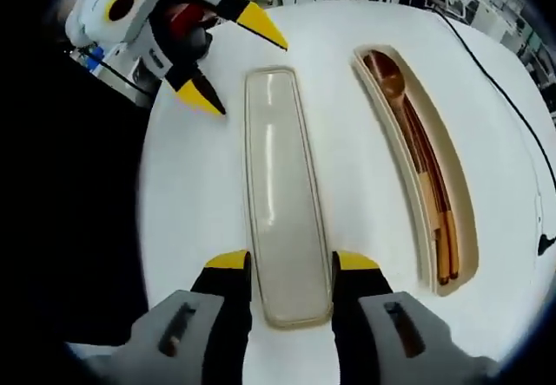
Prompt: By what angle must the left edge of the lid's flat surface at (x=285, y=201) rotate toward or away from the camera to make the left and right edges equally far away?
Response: turn it 10° toward the camera

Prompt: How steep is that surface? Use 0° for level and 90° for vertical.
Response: 2°

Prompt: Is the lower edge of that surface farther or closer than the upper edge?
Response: closer

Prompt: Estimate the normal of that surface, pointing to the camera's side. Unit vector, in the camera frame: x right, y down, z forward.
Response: x=-0.21, y=-0.20, z=-0.96

